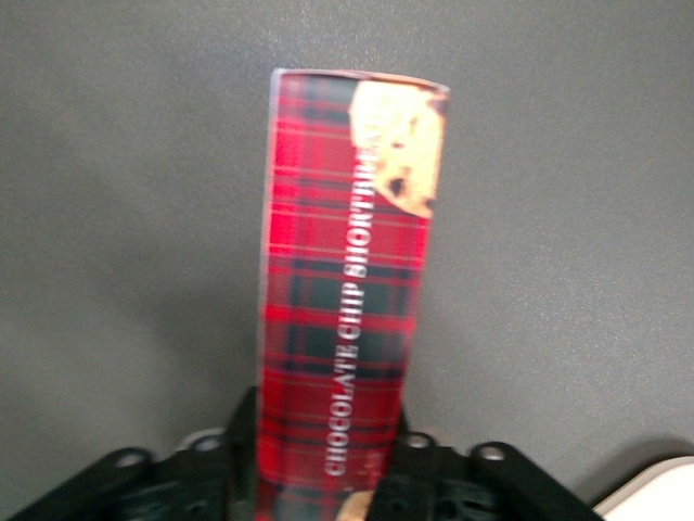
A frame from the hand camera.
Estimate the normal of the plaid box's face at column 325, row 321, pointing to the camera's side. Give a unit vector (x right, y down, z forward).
(-0.01, 0.19, -0.98)

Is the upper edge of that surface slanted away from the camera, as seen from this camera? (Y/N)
N

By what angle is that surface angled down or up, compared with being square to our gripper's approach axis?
Down by 2 degrees.

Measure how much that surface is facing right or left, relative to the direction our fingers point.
Left by 1 degree.

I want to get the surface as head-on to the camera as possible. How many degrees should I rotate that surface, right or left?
Turn it right by 4 degrees.

